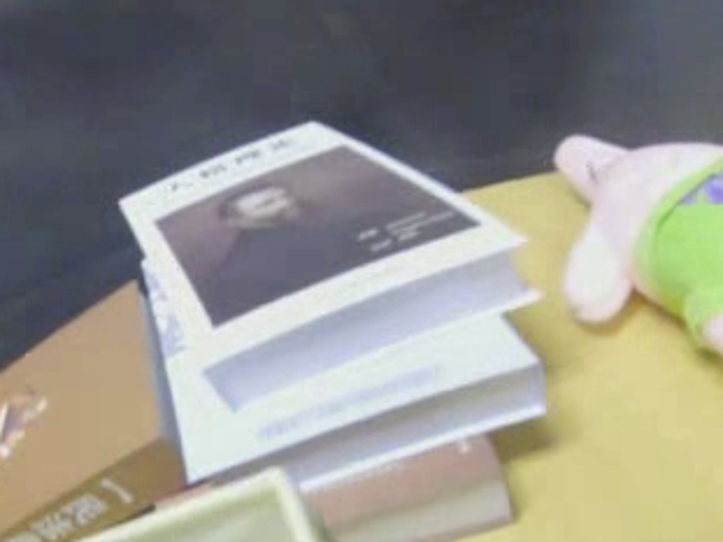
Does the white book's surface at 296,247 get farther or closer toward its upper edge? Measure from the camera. farther
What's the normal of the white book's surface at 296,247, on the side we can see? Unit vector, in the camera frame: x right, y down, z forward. (-0.33, -0.79, -0.51)
